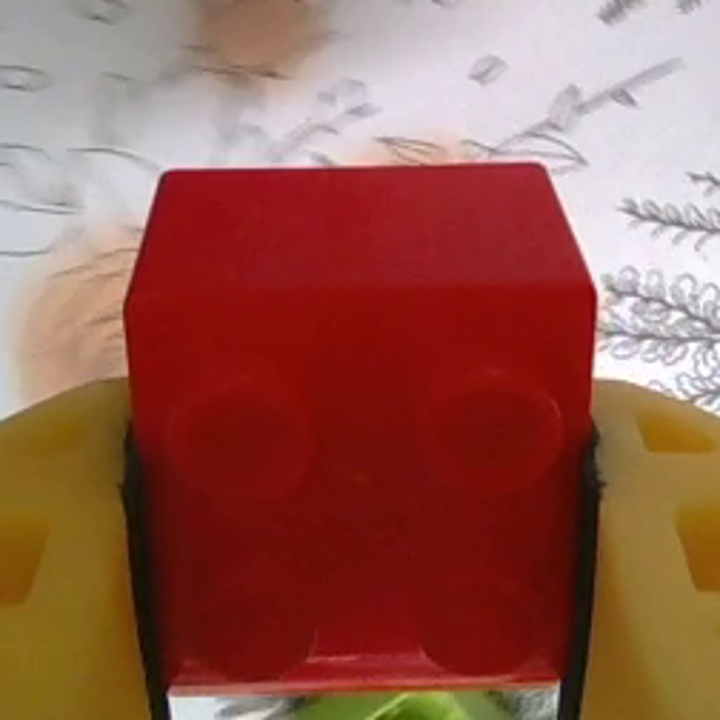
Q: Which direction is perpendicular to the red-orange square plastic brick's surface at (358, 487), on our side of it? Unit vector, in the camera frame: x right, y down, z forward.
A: [0.03, 0.48, -0.88]
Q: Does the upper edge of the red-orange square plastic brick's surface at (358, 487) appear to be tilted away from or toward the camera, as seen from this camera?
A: toward
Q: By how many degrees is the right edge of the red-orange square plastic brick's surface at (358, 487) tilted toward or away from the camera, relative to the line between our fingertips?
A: 1° away
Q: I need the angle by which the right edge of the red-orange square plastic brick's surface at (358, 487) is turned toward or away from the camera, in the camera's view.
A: 2° away
